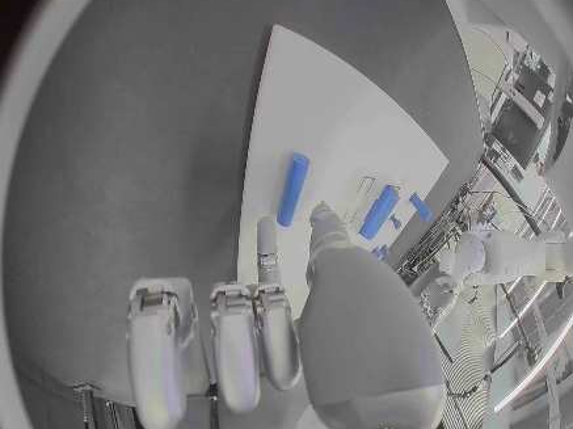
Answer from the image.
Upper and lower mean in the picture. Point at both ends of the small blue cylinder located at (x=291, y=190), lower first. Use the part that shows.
(x=282, y=225) and (x=301, y=154)
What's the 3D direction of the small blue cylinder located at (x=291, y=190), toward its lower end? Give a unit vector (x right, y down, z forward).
[-0.24, 0.77, 0.59]
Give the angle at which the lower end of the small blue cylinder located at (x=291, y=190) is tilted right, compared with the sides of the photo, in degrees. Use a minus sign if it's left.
-15
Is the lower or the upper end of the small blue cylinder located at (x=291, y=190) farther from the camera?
Lower.
